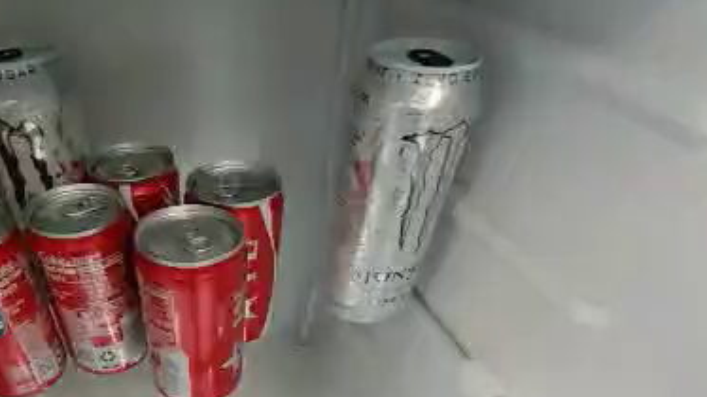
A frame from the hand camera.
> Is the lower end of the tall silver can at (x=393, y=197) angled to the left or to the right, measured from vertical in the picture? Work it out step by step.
Ends: lower (x=358, y=322); upper (x=436, y=38)
Result: left
